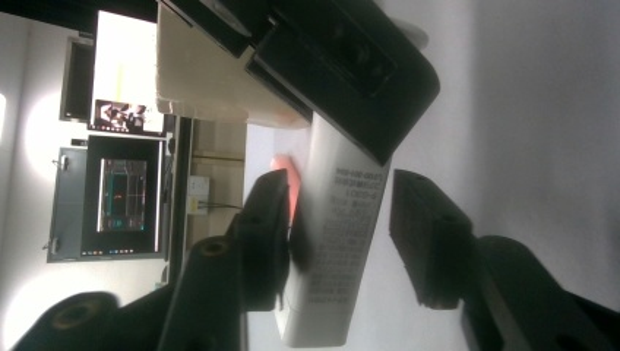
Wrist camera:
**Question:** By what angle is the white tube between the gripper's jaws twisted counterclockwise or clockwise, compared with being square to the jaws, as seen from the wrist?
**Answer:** CW by 8°

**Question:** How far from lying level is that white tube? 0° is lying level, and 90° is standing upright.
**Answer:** 0°

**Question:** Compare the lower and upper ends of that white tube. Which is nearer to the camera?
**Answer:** upper

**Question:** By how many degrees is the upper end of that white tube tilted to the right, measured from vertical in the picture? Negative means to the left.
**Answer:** 9

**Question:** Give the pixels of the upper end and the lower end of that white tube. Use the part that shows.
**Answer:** (351, 119) and (313, 350)

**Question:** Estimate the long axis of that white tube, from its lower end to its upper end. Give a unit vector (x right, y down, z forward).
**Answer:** x=0.13, y=-0.96, z=-0.23

